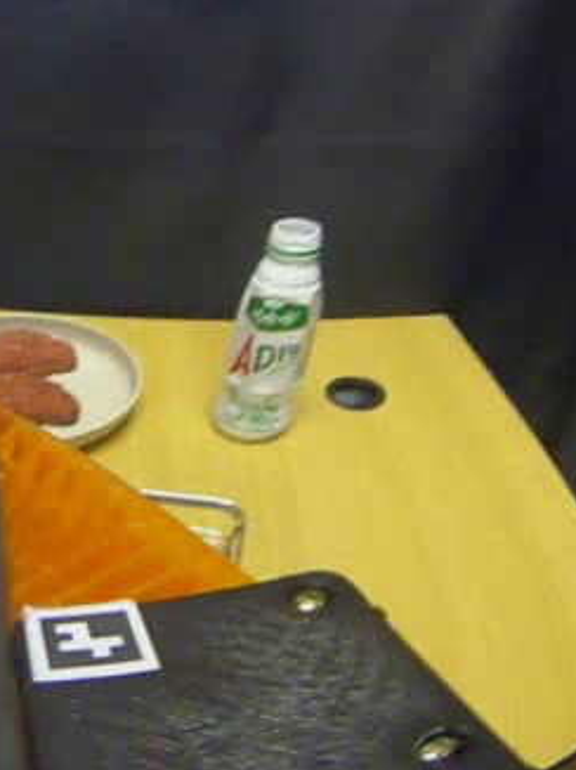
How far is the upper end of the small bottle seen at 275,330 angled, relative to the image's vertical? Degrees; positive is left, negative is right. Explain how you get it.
Ends: upper 297,219; lower 246,441
Result: -13

